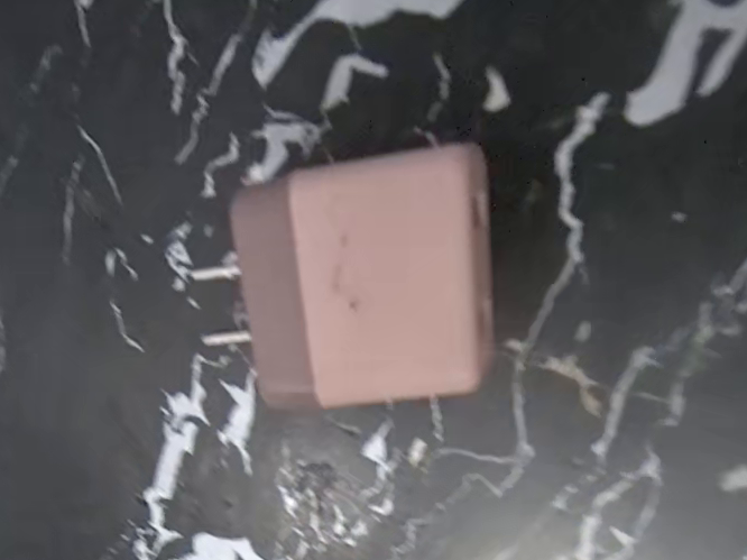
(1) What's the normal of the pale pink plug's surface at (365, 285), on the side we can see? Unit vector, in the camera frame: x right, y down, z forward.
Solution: x=-0.25, y=0.11, z=-0.96
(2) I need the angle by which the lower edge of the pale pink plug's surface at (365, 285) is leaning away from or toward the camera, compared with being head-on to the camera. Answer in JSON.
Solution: {"direction": "away", "degrees": 7}
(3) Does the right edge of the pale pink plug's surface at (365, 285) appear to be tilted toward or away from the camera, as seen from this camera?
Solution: Toward
